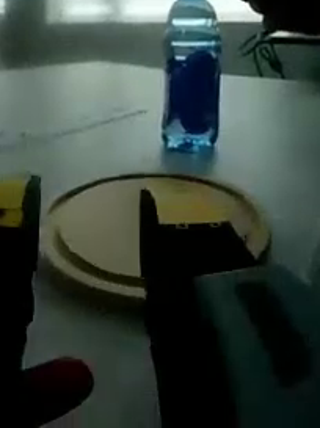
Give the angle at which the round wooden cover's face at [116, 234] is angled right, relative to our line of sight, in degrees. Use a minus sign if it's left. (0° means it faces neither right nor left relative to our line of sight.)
1

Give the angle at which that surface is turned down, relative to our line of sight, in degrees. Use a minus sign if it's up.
-53

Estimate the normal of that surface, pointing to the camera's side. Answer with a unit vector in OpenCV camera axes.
[0.05, -0.84, -0.55]

